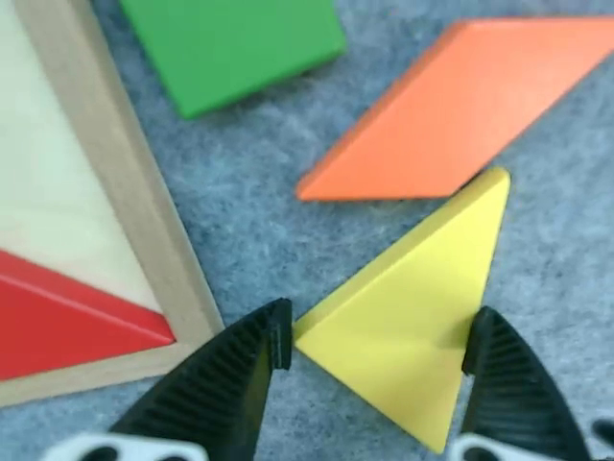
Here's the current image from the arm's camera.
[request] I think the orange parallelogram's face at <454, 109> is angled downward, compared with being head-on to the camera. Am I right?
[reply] Yep
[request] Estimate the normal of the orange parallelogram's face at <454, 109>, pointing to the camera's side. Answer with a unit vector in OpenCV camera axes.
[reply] (0.05, 0.47, -0.88)
